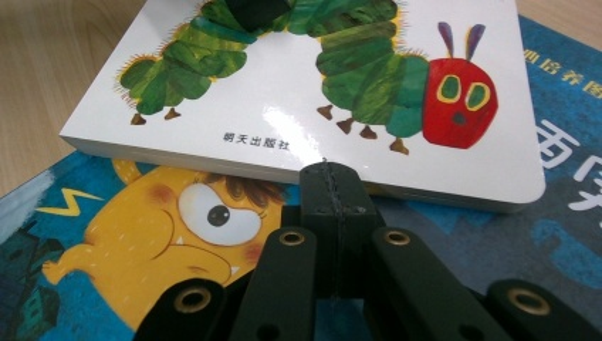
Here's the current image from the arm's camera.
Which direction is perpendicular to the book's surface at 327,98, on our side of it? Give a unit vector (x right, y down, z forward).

[-0.06, -0.44, -0.90]

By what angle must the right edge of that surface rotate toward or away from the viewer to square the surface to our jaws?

turn it away from the viewer by 4 degrees

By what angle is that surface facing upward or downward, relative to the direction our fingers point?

up by 44 degrees

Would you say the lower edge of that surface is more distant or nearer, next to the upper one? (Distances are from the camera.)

nearer

